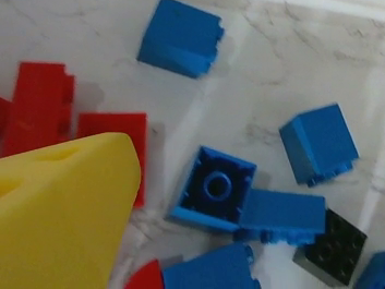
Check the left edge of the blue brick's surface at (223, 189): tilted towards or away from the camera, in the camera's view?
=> towards
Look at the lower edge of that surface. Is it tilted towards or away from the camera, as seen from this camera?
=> towards
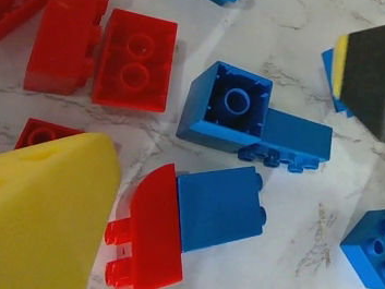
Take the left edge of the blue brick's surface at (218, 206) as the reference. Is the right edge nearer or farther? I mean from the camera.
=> farther
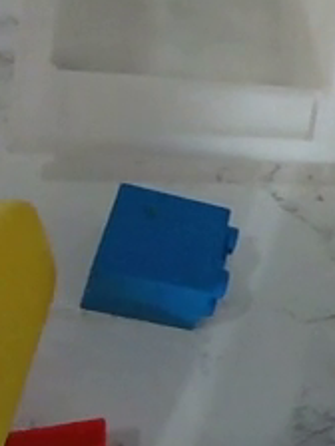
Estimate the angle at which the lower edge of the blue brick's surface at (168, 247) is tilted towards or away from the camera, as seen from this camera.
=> 24 deg towards
